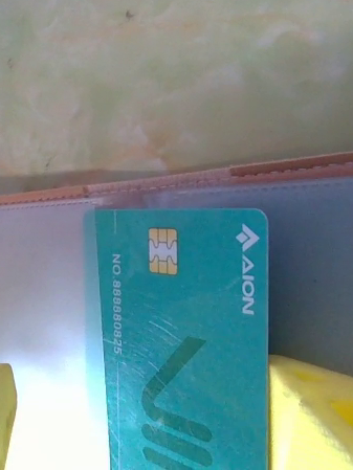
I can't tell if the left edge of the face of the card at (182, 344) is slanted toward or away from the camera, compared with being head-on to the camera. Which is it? away
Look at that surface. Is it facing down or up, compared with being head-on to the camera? down
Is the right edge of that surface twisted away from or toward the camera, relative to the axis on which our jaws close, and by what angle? toward by 34°
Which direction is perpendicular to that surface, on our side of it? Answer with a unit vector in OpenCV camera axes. (-0.46, 0.11, -0.88)
